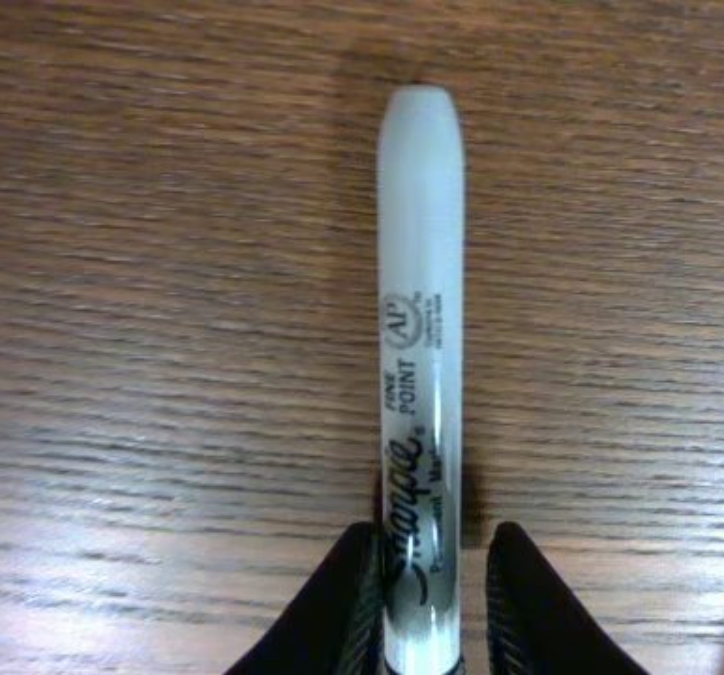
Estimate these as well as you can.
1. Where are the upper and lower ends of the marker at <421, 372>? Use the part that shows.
<421, 85> and <421, 674>
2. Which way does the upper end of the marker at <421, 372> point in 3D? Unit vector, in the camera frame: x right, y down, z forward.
(-0.03, -0.96, -0.26)
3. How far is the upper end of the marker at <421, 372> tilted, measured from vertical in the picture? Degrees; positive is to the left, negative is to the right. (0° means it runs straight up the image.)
0
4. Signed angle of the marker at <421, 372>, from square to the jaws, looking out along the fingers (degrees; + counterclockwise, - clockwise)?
0
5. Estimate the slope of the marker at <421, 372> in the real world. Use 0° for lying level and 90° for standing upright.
2°
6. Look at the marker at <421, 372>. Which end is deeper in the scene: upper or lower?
lower
